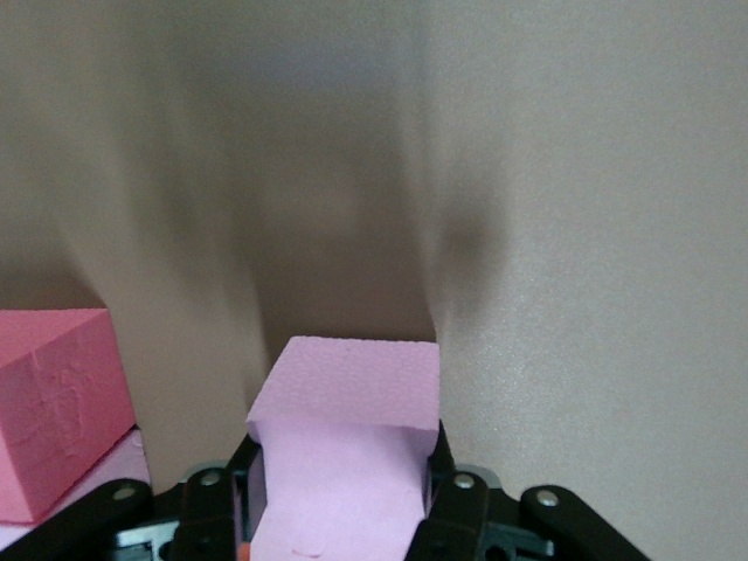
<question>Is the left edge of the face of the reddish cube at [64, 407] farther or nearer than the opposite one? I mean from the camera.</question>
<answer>Nearer.</answer>
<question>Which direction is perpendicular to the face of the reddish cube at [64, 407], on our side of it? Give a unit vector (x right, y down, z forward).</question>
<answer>(0.99, -0.02, -0.14)</answer>
